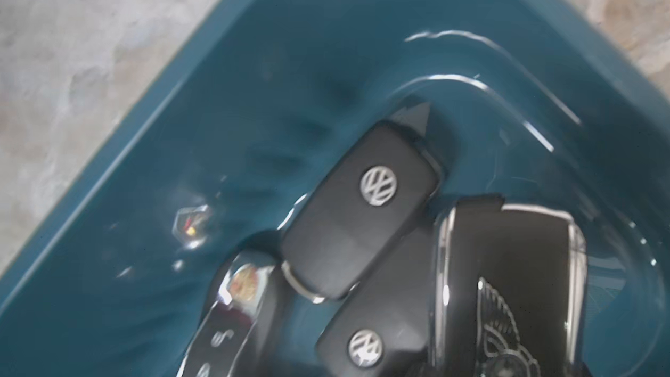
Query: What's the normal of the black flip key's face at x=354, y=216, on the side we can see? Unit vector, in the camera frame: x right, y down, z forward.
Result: [-0.47, 0.09, -0.88]
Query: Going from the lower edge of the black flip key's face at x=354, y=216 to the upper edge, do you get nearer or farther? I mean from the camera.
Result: Nearer.
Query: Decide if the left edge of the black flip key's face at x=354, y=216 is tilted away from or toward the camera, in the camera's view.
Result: Away from the camera.
